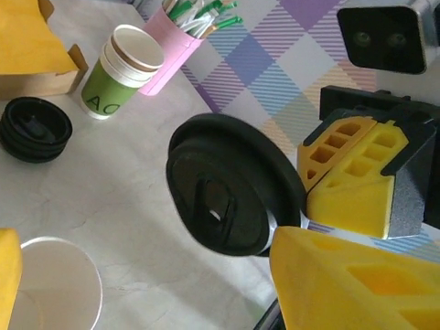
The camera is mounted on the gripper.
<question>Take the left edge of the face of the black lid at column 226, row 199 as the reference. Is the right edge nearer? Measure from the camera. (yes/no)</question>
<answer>yes</answer>
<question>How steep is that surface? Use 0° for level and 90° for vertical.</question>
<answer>76°</answer>
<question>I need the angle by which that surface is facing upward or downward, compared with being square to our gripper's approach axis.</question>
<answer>down by 4°</answer>
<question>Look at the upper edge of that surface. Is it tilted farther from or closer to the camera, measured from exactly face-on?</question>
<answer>closer</answer>
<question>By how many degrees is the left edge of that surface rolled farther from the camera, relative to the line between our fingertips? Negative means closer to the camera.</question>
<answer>45</answer>
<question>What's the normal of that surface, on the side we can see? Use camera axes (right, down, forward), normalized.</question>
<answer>(-0.57, 0.45, -0.68)</answer>
